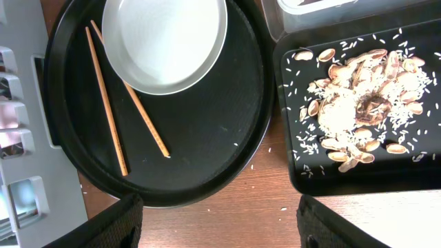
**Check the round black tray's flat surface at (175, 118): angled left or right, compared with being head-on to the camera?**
Left.

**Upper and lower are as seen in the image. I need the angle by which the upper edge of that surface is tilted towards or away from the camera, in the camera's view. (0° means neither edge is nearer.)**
Towards the camera by 4°.

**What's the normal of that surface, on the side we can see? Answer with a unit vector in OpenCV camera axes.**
(-0.23, 0.08, -0.97)

